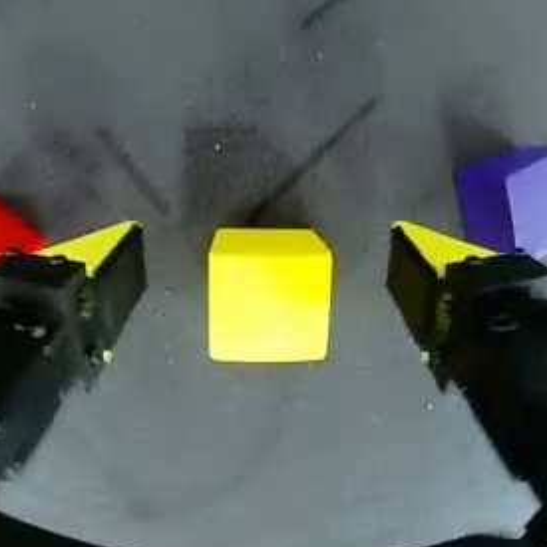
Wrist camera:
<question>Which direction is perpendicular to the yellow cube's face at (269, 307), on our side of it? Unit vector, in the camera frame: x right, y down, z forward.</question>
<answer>x=0.07, y=0.31, z=-0.95</answer>
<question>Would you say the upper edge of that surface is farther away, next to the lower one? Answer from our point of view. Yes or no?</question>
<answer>no</answer>
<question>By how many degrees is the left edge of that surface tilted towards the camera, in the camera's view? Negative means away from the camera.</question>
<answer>4</answer>
